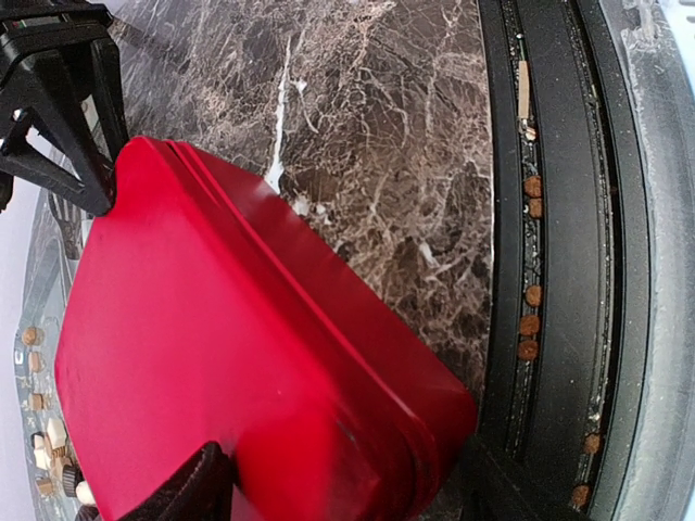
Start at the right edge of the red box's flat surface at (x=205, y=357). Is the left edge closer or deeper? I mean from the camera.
Deeper
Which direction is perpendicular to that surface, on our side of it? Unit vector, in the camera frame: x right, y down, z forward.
x=-0.54, y=-0.13, z=-0.83
